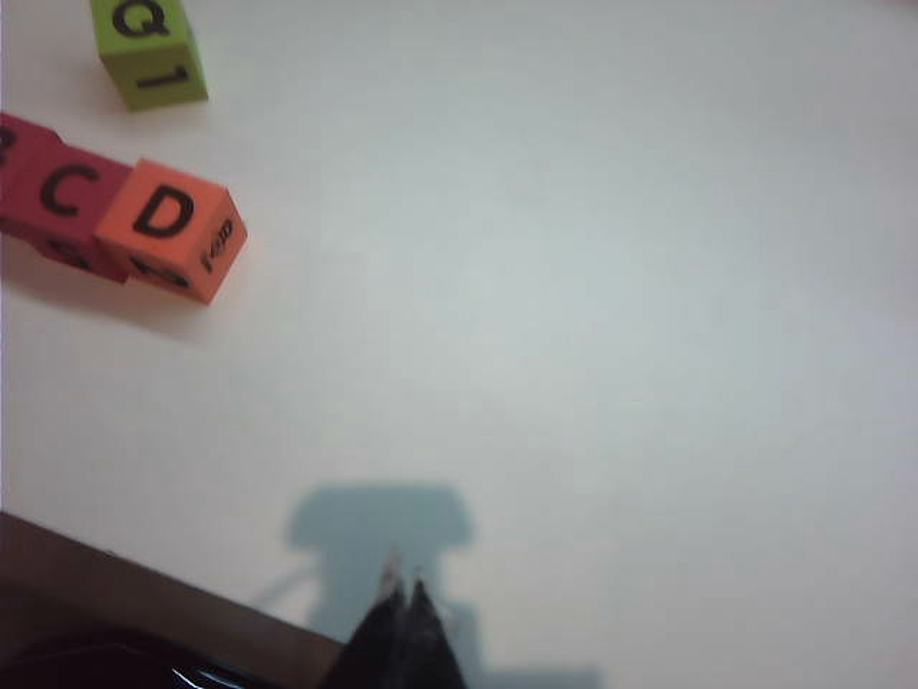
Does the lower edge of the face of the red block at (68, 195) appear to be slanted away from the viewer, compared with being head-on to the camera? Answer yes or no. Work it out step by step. Normal (right, down, forward): x=0.08, y=-0.36, z=-0.93
Result: no
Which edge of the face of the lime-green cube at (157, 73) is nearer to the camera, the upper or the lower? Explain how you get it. Normal (right, down, forward): x=0.30, y=0.90, z=-0.31
Result: the upper edge
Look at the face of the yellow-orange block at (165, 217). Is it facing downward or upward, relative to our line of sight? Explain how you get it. Normal (right, down, forward): x=0.09, y=-0.35, z=-0.93
Result: upward
